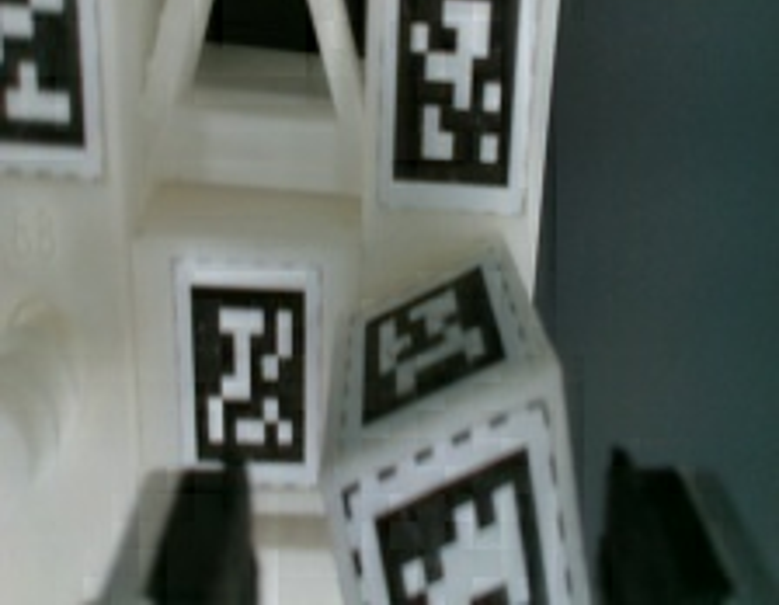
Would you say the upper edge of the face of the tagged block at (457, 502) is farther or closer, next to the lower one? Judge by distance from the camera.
closer
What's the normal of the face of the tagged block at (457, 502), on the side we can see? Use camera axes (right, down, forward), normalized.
(0.02, 0.35, -0.94)
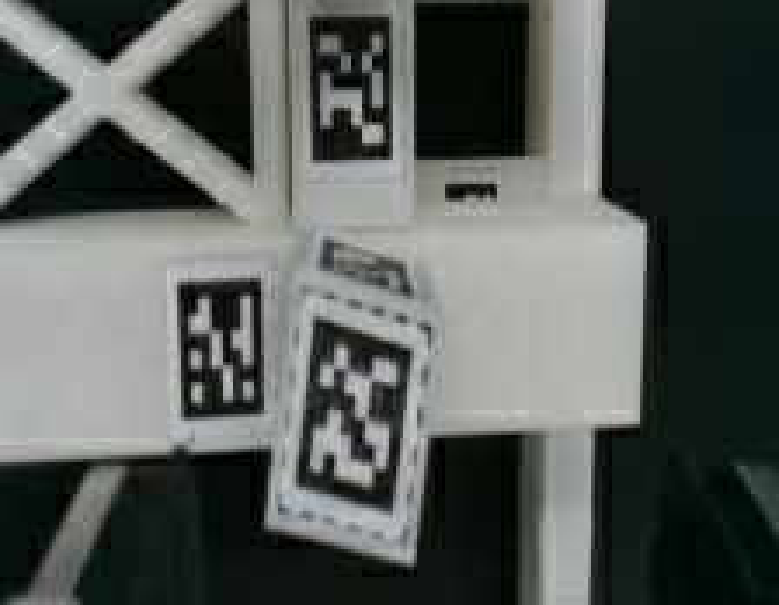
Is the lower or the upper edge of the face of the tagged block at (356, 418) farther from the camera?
the lower edge
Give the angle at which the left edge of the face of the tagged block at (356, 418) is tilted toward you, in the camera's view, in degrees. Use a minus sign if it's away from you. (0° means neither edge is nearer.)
0
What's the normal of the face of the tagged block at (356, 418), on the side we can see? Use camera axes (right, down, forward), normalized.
(0.06, 0.17, -0.98)
